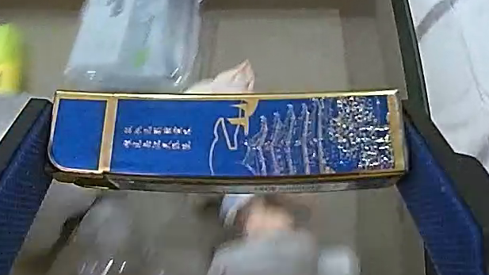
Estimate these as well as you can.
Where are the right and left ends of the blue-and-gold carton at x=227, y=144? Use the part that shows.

x=405, y=135 and x=49, y=138

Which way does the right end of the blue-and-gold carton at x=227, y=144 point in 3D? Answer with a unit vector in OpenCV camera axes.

(1.00, -0.02, -0.04)

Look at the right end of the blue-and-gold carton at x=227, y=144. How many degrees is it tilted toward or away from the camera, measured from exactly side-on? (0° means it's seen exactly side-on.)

5 deg toward.

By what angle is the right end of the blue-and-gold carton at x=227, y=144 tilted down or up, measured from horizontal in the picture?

1 deg up.

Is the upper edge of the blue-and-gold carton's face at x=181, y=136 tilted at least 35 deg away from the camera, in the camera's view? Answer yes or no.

No.

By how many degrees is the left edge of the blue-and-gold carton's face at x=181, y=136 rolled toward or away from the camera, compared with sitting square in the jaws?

6 deg away.

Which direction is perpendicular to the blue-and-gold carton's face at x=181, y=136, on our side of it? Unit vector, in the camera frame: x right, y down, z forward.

(-0.06, -0.31, -0.95)

